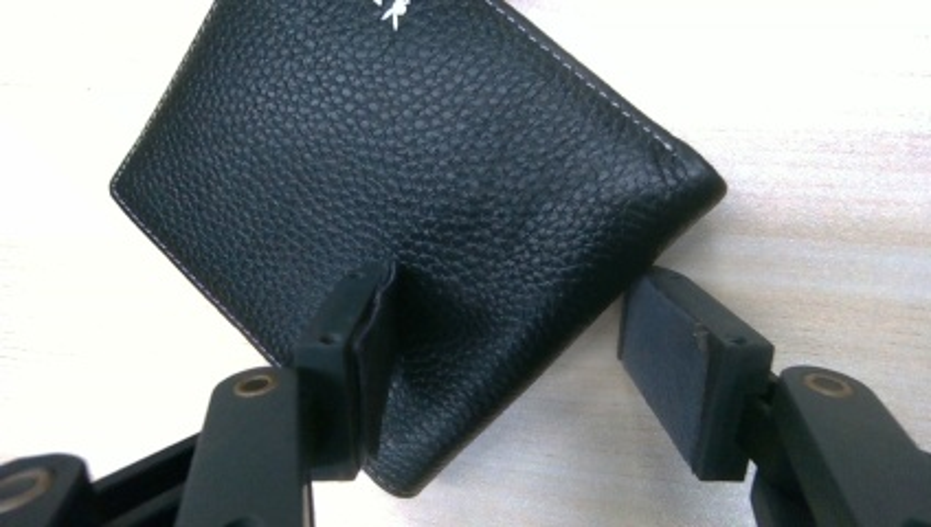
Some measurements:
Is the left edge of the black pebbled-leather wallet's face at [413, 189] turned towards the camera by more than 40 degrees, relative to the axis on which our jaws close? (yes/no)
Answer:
no
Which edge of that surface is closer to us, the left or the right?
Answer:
right
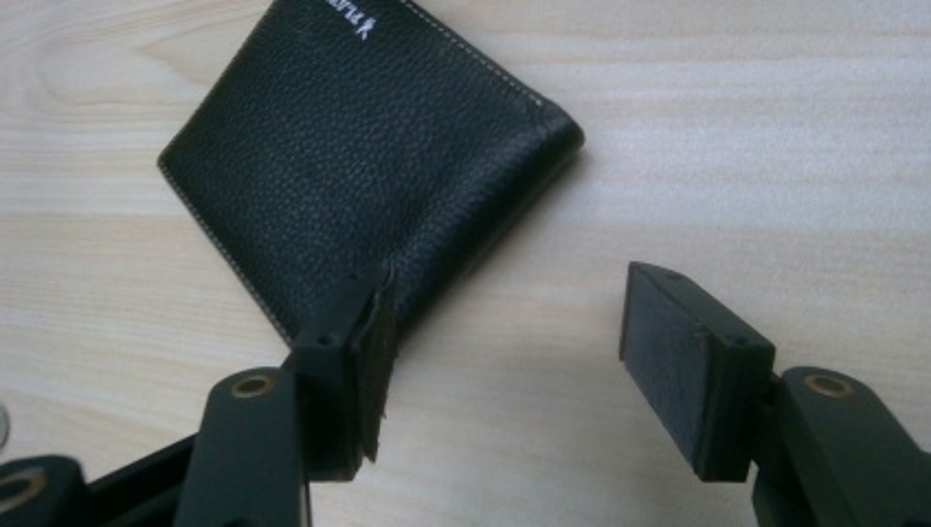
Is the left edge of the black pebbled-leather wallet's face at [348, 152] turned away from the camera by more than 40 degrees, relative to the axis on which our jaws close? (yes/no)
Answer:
no
